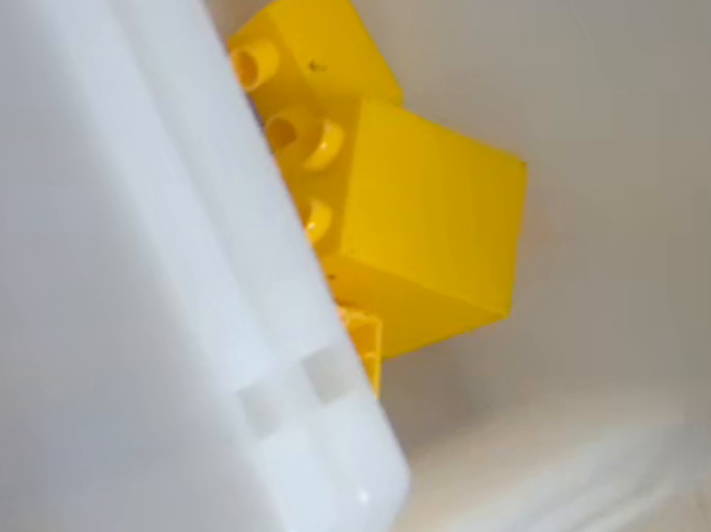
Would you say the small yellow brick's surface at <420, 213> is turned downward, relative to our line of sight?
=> No
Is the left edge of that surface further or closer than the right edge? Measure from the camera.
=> Closer
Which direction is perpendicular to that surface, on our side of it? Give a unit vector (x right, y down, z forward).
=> x=0.64, y=-0.30, z=-0.71
